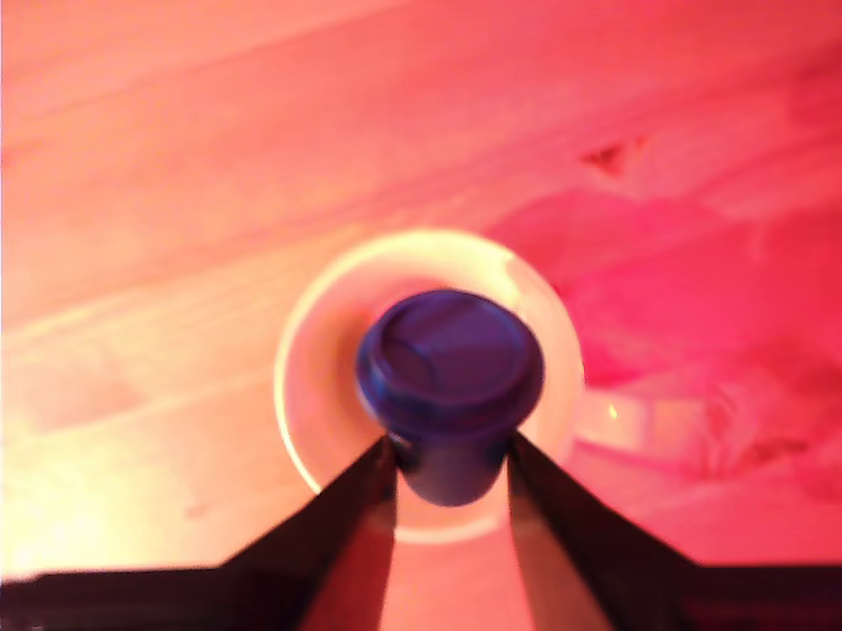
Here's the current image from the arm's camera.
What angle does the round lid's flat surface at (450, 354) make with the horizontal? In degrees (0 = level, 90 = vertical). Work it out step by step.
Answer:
Normal (right, down, forward): [0.01, -0.61, -0.79]
Up: [-0.01, -0.05, -1.00]
Result: 35°
